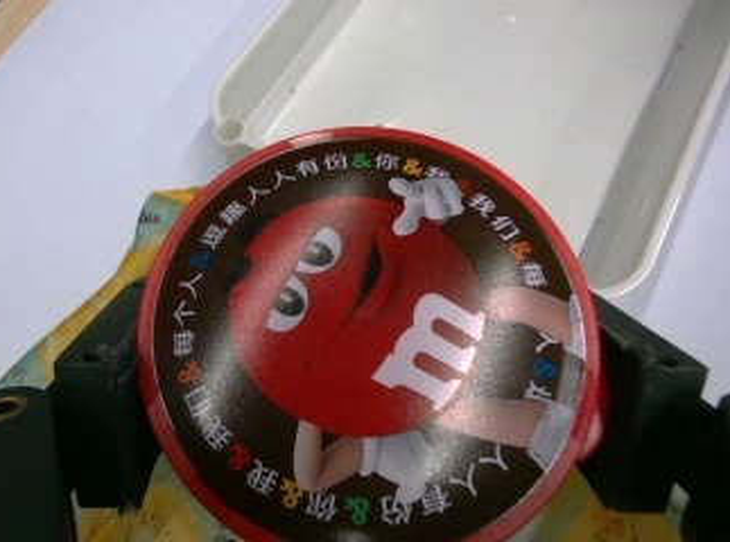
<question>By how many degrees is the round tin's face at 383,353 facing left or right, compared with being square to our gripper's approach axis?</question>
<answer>left by 3°</answer>
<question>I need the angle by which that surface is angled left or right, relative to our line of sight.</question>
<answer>right by 6°</answer>
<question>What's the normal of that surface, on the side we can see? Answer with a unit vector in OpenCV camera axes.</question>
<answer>[0.06, -0.29, -0.96]</answer>
